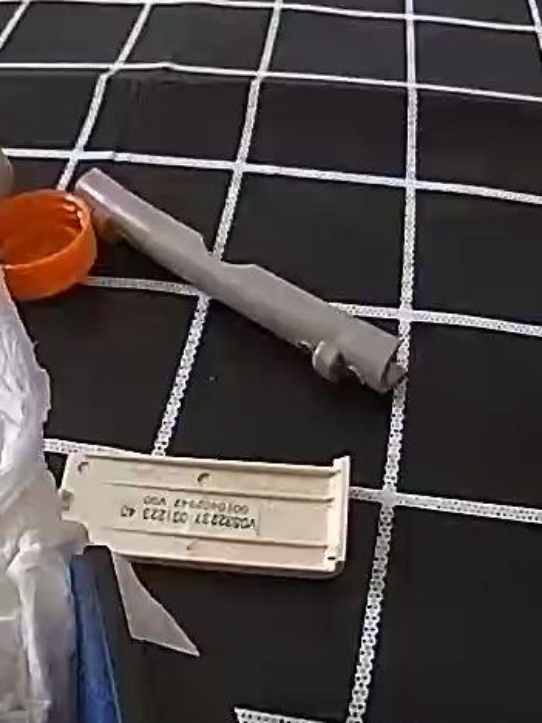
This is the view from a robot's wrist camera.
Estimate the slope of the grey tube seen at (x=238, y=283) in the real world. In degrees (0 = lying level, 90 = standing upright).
1 degree
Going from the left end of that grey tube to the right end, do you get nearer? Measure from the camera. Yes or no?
yes
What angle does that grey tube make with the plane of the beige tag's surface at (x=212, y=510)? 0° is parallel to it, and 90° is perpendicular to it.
1 degree
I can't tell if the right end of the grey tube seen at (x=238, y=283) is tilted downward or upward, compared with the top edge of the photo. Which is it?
down
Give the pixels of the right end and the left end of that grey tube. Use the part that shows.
(x=400, y=383) and (x=72, y=187)
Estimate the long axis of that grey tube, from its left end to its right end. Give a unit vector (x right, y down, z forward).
[0.77, 0.49, -0.41]
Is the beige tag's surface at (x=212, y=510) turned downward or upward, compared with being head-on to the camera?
up
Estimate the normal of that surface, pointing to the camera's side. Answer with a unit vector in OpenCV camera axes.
[0.01, -0.67, -0.74]
